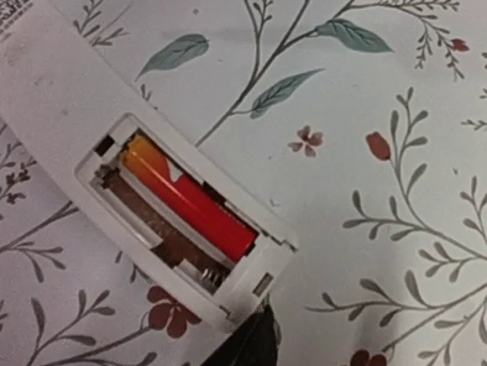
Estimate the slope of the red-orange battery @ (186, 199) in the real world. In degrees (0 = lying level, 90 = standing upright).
2 deg

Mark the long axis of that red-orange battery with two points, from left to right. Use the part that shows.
(127, 144) and (248, 250)

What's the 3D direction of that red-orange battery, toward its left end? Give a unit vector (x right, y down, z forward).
x=-0.77, y=-0.63, z=0.05

